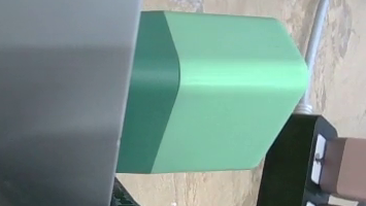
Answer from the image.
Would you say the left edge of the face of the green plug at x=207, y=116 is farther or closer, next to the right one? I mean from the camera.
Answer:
closer
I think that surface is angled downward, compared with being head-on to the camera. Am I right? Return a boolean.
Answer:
true
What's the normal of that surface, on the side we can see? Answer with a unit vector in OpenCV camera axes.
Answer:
[0.26, 0.69, -0.68]
